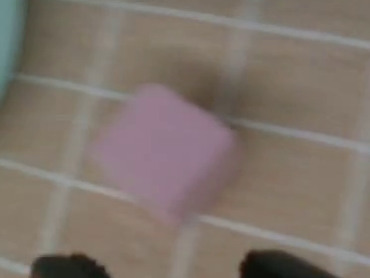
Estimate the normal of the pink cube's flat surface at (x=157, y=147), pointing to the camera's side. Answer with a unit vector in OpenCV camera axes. x=-0.09, y=-0.32, z=-0.94
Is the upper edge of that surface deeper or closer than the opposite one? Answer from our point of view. deeper
